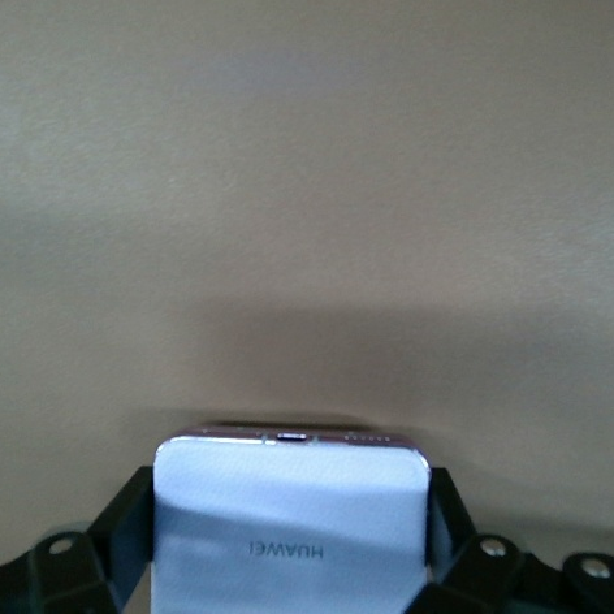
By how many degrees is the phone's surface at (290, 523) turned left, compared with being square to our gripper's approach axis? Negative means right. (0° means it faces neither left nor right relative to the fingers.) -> 1
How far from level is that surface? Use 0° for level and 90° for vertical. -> 7 deg
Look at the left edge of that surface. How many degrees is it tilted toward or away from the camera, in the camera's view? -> away by 5 deg
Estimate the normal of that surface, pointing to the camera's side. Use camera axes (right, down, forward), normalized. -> (-0.06, -0.01, -1.00)
